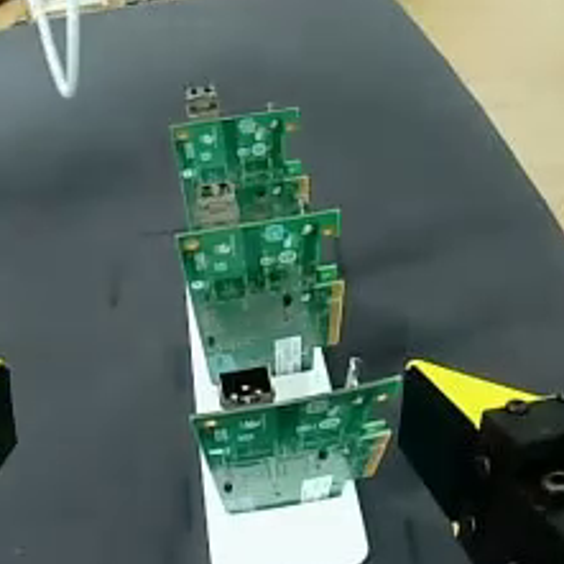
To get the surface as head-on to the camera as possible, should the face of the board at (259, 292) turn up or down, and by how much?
turn it 52° up
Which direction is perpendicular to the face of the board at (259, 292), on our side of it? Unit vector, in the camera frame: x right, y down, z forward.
(0.19, 0.76, -0.61)
